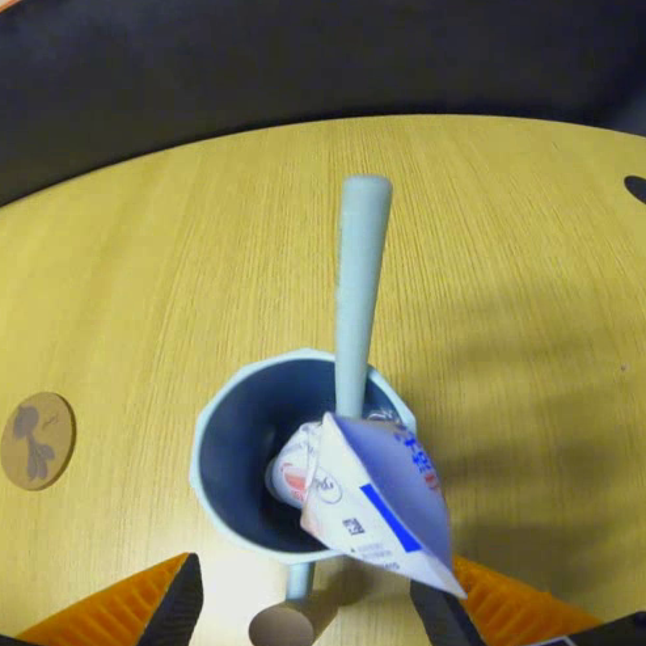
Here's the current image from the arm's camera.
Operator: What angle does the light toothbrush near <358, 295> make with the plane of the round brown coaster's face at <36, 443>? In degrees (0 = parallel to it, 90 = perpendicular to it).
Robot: 58°
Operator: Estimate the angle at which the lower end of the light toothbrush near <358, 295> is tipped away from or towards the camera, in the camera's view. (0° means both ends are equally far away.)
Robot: 26° away from the camera
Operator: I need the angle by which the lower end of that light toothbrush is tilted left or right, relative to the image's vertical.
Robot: 5° left
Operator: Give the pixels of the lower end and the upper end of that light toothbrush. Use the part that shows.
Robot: <346, 416> and <366, 175>
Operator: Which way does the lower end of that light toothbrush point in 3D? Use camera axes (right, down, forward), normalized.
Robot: [-0.03, 0.88, 0.46]
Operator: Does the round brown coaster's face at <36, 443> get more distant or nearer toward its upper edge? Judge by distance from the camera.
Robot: more distant
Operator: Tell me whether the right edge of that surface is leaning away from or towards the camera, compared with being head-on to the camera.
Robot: towards the camera
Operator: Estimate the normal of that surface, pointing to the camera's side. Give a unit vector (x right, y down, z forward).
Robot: [-0.15, -0.53, -0.84]
